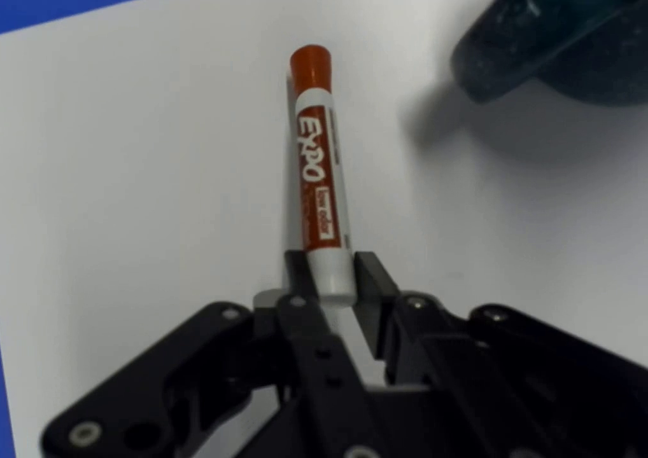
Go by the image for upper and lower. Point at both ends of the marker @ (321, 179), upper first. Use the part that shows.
(307, 45) and (335, 307)
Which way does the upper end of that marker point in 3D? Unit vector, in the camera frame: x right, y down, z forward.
[-0.10, -0.92, 0.38]
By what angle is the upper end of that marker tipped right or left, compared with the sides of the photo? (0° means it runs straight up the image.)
left by 6 deg
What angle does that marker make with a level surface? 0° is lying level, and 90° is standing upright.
22 deg
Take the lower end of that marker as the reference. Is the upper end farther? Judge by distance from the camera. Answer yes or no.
yes
